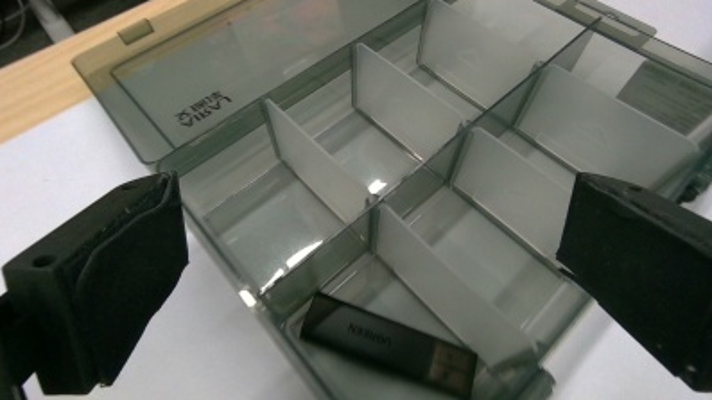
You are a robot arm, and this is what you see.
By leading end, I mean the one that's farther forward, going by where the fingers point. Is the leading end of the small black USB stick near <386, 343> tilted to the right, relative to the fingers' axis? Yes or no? no
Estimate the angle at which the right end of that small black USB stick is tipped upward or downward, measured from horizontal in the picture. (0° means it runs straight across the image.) 21 degrees down
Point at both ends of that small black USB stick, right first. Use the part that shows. <475, 378> and <306, 311>
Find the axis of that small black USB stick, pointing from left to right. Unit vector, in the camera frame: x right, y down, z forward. [0.94, 0.31, -0.14]
